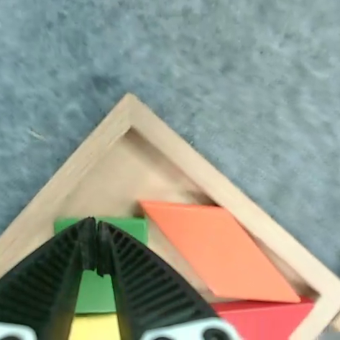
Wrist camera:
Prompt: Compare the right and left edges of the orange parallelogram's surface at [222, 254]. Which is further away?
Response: Right

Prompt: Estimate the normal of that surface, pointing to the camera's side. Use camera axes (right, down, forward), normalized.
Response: x=0.23, y=0.01, z=-0.97

